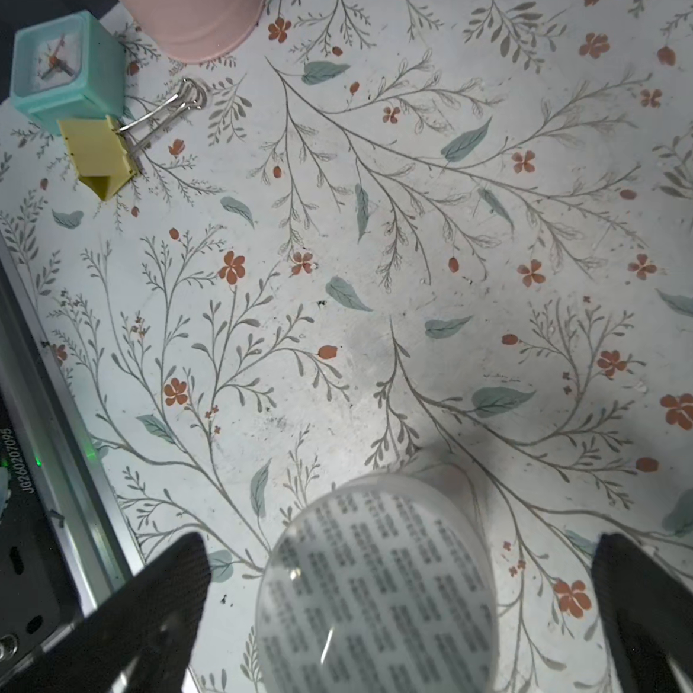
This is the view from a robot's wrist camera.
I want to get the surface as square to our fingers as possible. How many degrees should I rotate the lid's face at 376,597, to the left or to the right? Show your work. Normal (right, down, forward): (-0.31, -0.16, -0.94)
Fingers: (0.14, -0.48, 0.87)
Result: turn it right by 11 deg
